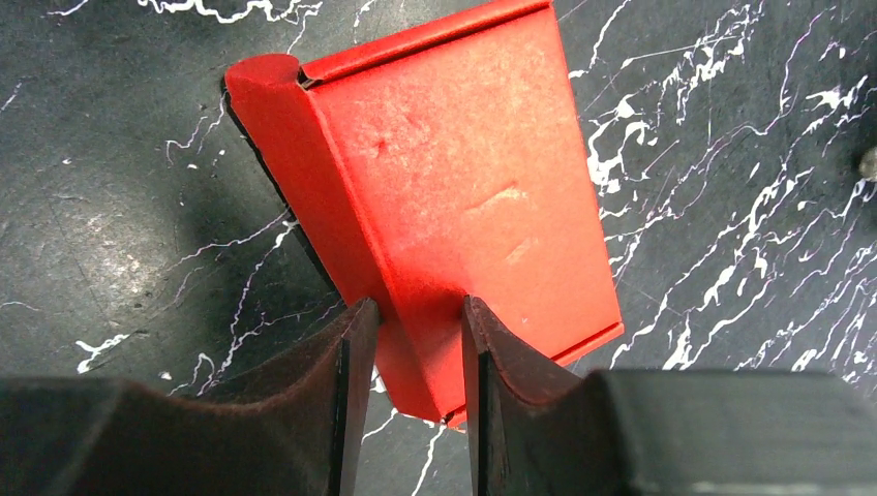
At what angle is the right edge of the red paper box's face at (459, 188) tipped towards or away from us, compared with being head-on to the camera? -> 25° away
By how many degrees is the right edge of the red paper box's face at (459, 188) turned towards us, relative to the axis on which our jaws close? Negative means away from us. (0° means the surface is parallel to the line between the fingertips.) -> -22
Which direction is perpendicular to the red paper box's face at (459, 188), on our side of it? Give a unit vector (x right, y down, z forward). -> (0.38, 0.21, -0.90)
